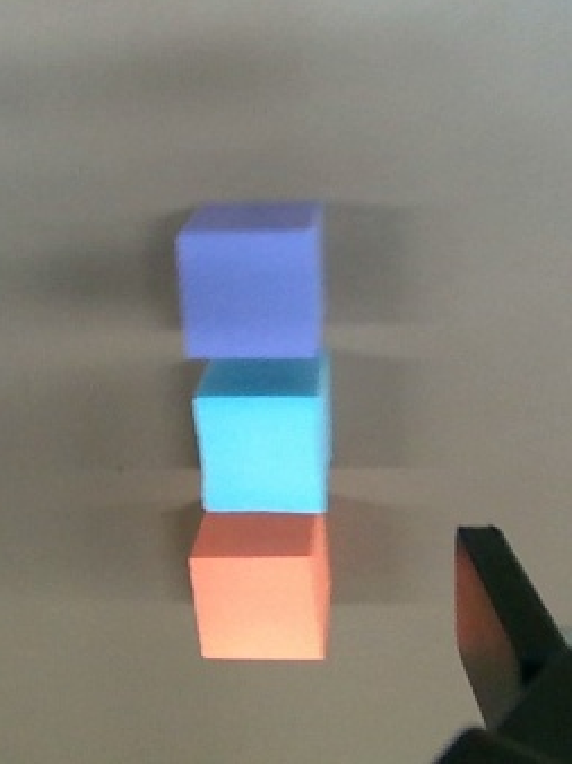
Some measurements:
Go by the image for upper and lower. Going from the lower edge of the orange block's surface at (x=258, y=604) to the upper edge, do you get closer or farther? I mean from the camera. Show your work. Normal (right, down, forward): (-0.10, 0.41, -0.90)
Result: Closer
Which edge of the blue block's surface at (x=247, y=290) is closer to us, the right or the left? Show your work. Normal (right, down, forward): (-0.11, 0.45, -0.89)
Result: Right
